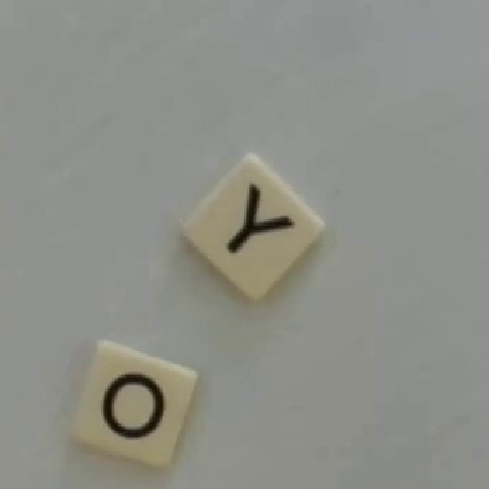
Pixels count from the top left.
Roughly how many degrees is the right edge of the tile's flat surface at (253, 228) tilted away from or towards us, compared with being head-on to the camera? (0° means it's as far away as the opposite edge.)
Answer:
Towards by 1°.
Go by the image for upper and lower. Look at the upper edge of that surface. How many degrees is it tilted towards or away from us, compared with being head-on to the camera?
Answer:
Towards by 1°.
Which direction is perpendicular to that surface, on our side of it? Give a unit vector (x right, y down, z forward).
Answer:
[-0.03, 0.02, -1.00]
